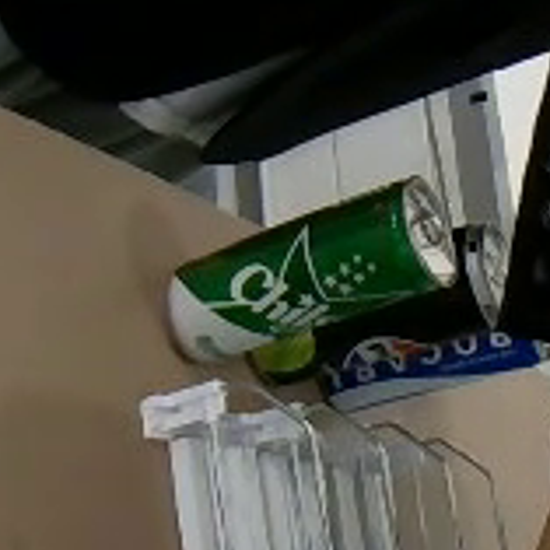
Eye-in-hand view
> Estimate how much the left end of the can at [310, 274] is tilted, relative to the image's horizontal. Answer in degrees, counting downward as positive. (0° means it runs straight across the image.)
20
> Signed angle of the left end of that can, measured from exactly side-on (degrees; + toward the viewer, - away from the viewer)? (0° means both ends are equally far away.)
-27
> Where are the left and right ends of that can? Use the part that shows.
[172, 327] and [449, 227]
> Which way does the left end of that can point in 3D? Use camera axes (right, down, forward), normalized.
[-0.83, 0.30, 0.47]
